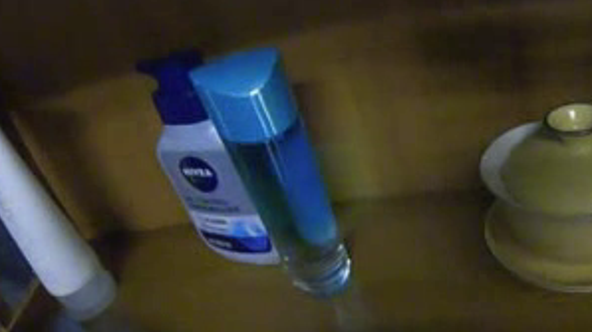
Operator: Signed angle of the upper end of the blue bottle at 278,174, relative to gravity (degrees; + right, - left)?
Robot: 1
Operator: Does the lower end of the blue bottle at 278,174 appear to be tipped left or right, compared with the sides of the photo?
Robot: right
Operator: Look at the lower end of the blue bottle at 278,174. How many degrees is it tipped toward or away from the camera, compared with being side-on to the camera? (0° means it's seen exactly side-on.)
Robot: 36° away from the camera
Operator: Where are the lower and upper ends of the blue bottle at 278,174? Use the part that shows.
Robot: 331,294 and 229,54
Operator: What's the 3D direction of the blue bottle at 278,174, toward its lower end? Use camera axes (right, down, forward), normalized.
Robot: (0.28, 0.78, 0.56)
